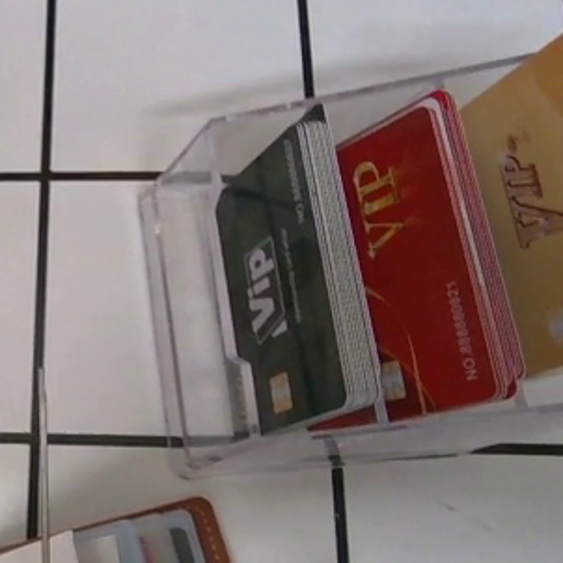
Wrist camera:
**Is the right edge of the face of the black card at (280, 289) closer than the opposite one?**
yep

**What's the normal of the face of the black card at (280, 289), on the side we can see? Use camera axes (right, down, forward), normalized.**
x=-0.79, y=-0.08, z=-0.60

